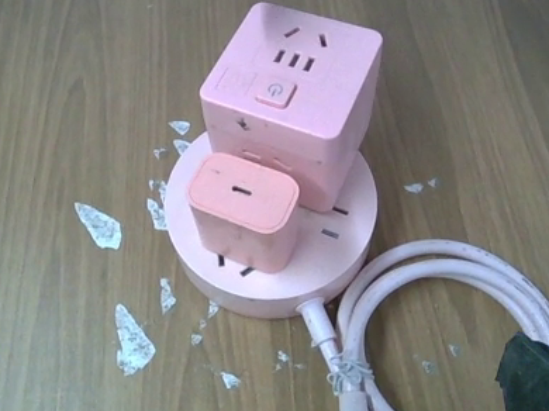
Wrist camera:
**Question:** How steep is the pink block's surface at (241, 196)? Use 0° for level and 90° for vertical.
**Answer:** 2°

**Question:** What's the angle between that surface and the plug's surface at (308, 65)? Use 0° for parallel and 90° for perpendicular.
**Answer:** 3°

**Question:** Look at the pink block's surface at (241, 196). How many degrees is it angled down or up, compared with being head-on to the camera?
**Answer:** Up by 27°

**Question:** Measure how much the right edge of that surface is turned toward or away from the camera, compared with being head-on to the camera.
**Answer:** Toward by 6°

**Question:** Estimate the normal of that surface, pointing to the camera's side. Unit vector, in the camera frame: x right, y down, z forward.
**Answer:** (-0.04, -0.44, -0.90)

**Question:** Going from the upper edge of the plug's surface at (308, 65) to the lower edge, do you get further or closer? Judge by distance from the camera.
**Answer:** Closer

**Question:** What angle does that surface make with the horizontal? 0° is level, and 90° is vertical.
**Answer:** 2°

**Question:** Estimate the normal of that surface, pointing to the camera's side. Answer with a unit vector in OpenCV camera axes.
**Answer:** (-0.03, -0.48, -0.88)

